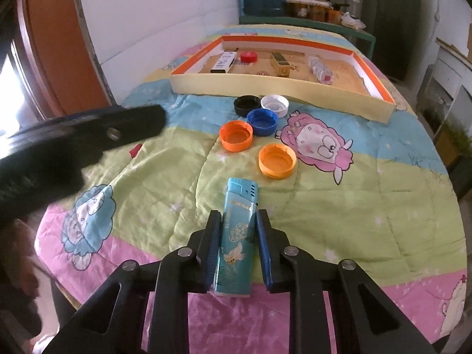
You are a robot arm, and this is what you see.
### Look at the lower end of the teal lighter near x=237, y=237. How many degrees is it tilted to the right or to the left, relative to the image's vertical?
5 degrees to the left

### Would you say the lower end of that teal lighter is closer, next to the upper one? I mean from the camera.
Yes

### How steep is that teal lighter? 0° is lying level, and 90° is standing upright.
7 degrees

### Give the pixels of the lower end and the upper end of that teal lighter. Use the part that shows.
x=231, y=296 and x=242, y=178

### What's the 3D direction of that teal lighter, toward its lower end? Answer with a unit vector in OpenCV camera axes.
[-0.09, 0.88, -0.46]

